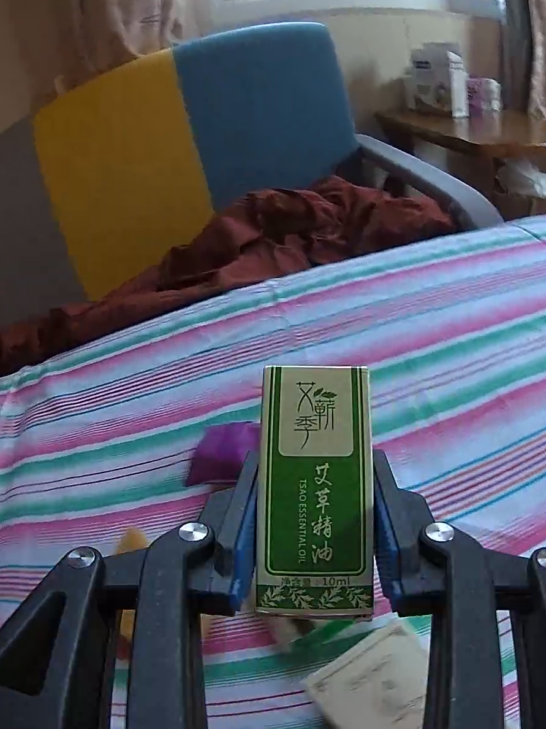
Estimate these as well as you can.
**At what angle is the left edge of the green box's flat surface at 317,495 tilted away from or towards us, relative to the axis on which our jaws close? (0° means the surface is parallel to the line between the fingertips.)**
7 deg away

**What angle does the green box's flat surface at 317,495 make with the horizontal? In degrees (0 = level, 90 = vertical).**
17 deg

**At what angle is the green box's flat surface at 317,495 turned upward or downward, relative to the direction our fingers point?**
43 deg up

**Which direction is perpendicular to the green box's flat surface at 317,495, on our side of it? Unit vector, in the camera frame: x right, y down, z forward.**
[-0.21, -0.45, -0.87]

